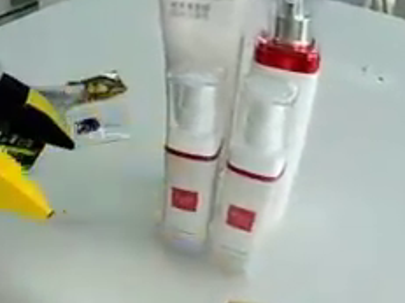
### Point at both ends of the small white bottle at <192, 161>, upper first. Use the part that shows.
<199, 73> and <181, 249>

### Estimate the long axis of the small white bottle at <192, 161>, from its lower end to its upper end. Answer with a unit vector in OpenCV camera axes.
[0.10, -0.86, -0.50]

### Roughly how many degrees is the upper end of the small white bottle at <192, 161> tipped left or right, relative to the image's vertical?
right by 6°

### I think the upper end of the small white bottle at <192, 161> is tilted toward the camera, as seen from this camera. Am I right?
yes

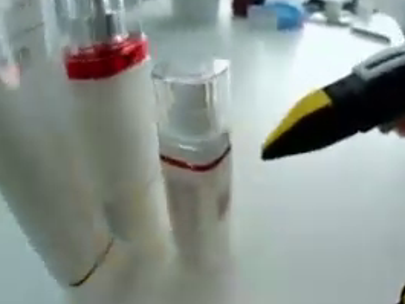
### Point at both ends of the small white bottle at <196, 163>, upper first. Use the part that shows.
<192, 61> and <201, 265>

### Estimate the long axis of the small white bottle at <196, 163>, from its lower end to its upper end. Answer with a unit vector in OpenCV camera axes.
[-0.03, -0.88, -0.47]

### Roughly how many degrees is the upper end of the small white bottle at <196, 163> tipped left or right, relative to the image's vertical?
left by 2°

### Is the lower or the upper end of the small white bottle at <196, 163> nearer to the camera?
the upper end

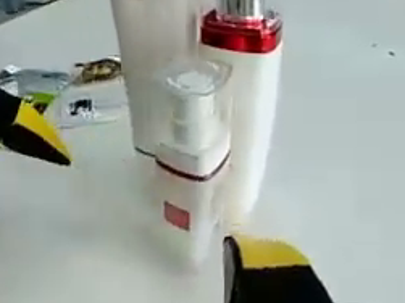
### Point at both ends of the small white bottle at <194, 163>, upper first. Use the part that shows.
<190, 60> and <192, 265>

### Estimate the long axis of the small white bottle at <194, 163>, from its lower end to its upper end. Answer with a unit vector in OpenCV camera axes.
[-0.01, -0.84, -0.54]

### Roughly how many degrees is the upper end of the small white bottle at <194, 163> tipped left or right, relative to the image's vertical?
left by 1°

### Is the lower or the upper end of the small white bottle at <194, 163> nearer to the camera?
the upper end

